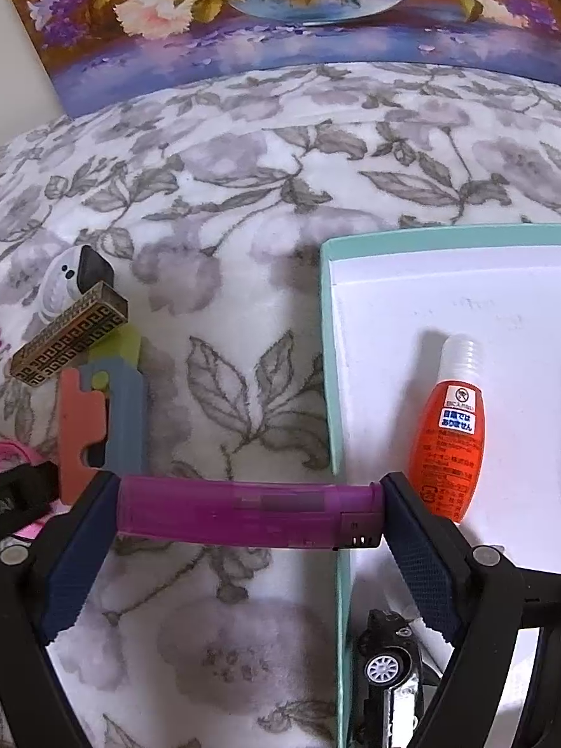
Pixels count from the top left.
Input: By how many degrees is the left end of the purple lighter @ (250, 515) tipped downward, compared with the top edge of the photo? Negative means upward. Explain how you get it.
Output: Ends: left (117, 499); right (383, 521)
Result: -5
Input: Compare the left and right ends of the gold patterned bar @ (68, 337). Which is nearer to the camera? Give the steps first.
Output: Ends: left (17, 381); right (122, 294)
Axis, right to left (right, down, forward): (-0.86, 0.45, 0.24)
Result: Right
